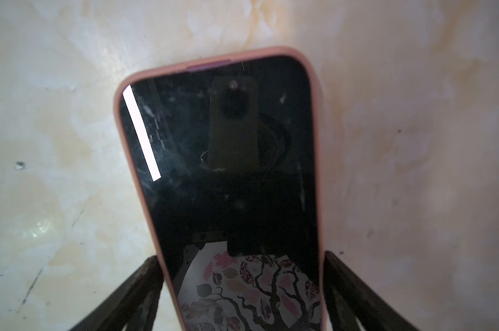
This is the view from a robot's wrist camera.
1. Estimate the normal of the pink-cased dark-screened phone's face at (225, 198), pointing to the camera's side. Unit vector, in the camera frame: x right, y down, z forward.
(0.06, 0.29, -0.96)
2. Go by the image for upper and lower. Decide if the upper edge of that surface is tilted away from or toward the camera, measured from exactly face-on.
toward
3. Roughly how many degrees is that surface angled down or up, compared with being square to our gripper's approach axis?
12 deg up
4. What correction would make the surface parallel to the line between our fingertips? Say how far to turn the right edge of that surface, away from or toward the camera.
0 deg
